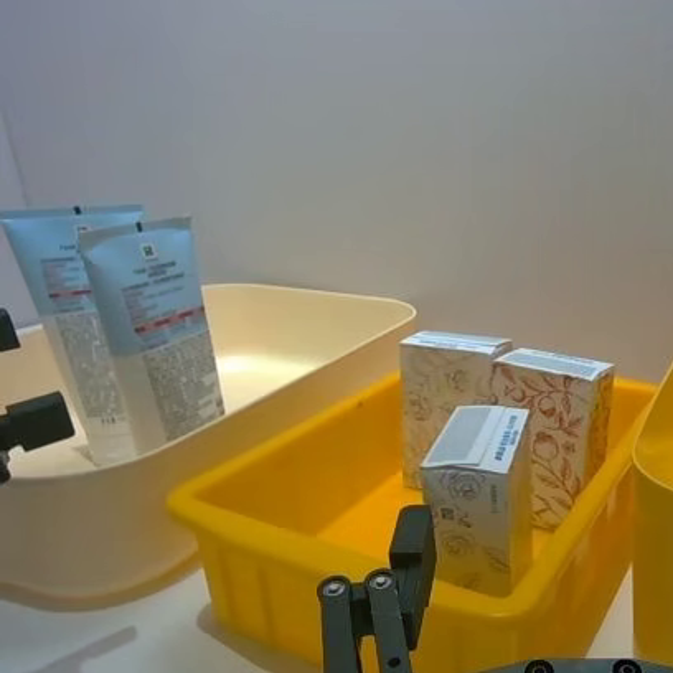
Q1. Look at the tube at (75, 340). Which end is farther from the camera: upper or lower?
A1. lower

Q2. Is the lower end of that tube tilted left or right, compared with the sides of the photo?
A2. right

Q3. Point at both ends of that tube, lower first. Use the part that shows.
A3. (116, 462) and (31, 208)

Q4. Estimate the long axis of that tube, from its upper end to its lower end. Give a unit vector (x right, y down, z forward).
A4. x=0.17, y=0.96, z=0.20

